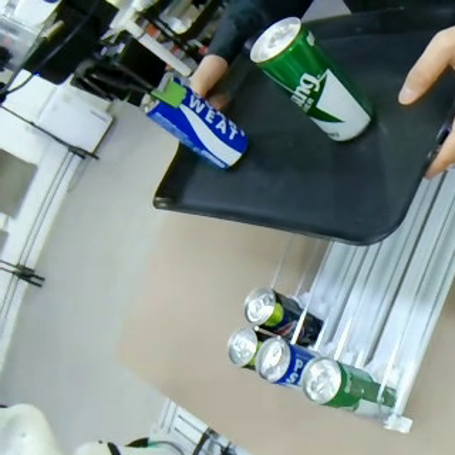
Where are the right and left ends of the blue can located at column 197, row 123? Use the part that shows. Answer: column 242, row 155 and column 153, row 91
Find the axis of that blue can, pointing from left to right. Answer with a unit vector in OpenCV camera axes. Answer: (0.70, 0.39, 0.60)
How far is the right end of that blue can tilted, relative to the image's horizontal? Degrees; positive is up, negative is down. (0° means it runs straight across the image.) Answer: -36
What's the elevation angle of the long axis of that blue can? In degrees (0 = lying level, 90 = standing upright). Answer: 89 degrees
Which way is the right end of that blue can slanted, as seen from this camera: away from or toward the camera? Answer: away from the camera
